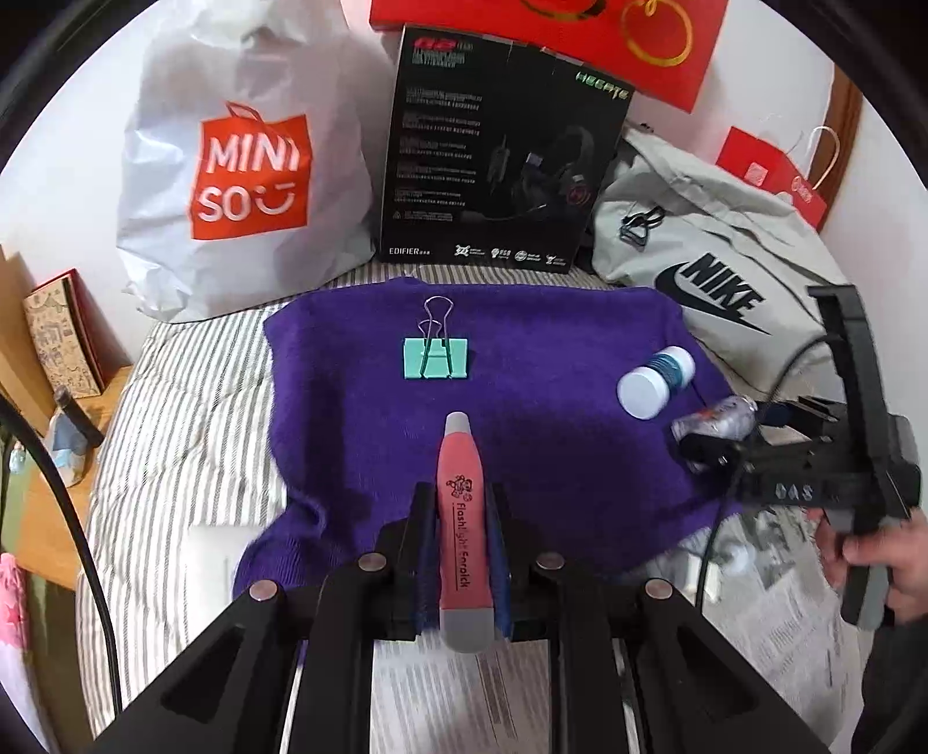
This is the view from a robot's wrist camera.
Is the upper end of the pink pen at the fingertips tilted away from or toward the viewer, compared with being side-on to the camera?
Away.

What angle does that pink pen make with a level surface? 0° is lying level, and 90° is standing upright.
3 degrees.

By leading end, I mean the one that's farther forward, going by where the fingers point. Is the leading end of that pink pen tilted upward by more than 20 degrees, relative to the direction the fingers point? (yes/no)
Yes.

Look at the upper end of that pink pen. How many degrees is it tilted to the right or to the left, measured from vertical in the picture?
Left by 3 degrees.

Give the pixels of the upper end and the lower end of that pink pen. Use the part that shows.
(455, 412) and (469, 652)

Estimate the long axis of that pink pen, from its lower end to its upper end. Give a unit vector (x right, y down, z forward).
[-0.06, -0.78, 0.62]

